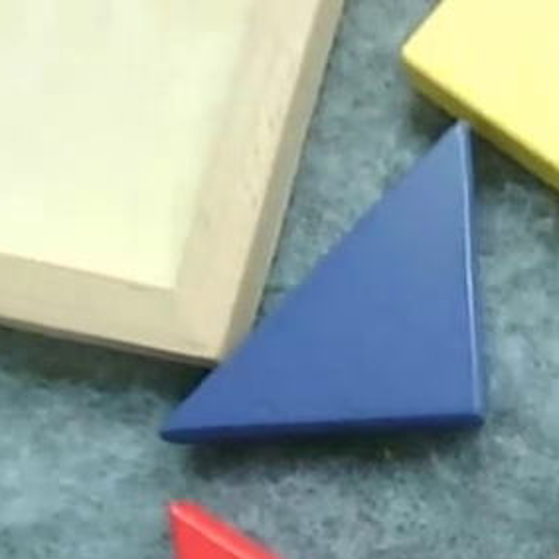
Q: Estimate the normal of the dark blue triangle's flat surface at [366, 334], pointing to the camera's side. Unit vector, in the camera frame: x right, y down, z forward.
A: x=-0.30, y=-0.34, z=-0.89
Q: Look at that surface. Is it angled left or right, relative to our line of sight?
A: Left.
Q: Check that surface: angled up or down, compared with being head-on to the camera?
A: Up.
